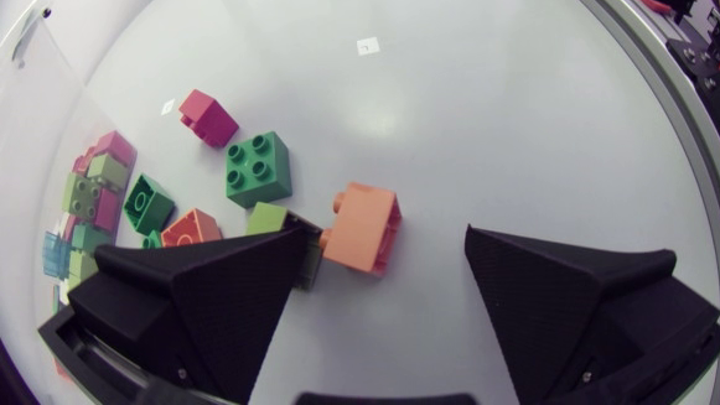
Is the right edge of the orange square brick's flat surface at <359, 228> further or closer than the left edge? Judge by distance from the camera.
Closer
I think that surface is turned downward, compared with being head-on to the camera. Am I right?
No
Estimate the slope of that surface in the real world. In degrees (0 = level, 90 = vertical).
1°
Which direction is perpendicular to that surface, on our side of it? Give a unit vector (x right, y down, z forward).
x=-0.20, y=-0.33, z=-0.92
